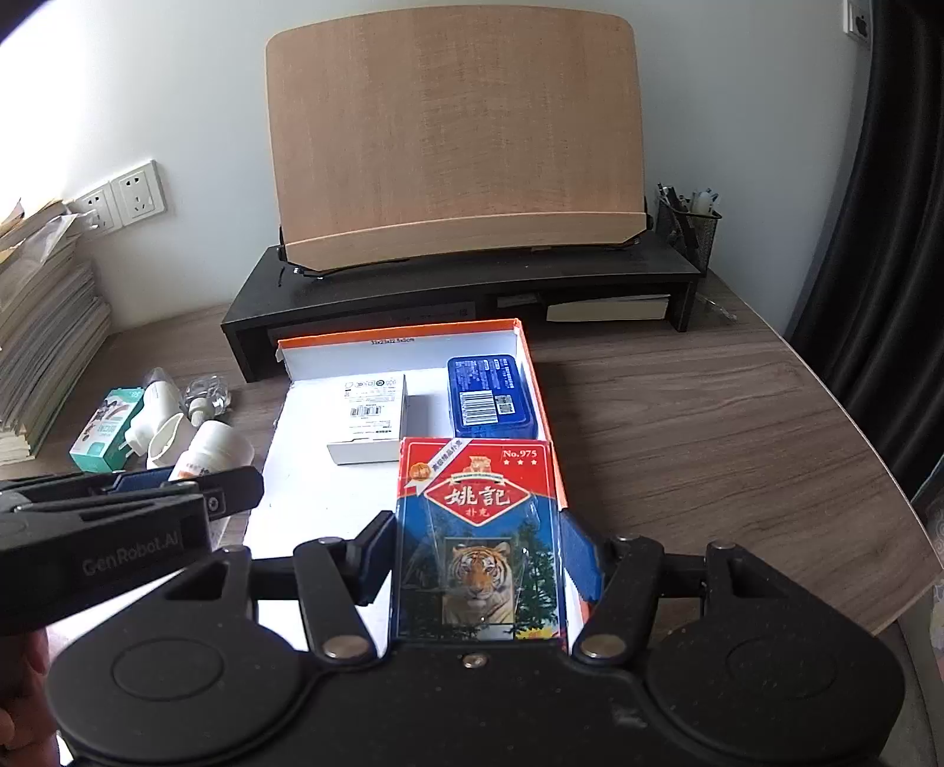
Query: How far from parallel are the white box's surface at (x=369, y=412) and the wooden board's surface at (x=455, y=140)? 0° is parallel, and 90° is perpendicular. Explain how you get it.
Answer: Normal (right, down, forward): (-0.04, -0.75, -0.66)
Other normal: (0.10, 0.42, -0.90)
Result: 74 deg
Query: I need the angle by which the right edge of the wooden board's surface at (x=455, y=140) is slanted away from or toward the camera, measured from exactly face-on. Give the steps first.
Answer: Normal (right, down, forward): (0.10, 0.42, -0.90)
Result: 4 deg away
